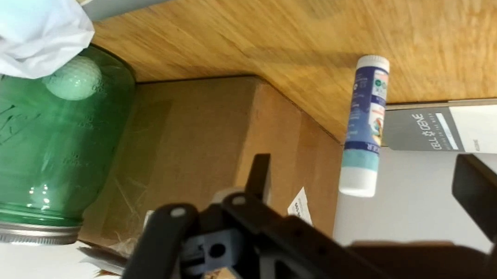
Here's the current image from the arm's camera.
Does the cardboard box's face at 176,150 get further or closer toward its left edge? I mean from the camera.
further
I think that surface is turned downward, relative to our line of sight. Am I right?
no
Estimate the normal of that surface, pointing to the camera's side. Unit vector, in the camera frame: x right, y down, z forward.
[-0.56, -0.32, -0.76]
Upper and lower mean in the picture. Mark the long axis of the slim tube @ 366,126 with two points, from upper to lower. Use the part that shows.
373,55 and 358,197
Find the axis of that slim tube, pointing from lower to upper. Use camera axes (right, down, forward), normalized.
[0.19, -0.96, 0.21]
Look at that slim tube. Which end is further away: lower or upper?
the upper end
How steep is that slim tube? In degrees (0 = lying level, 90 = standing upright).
87°
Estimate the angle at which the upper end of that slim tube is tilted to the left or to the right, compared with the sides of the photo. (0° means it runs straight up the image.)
6° to the right
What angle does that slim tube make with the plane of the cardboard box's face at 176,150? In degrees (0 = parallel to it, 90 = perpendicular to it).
3°
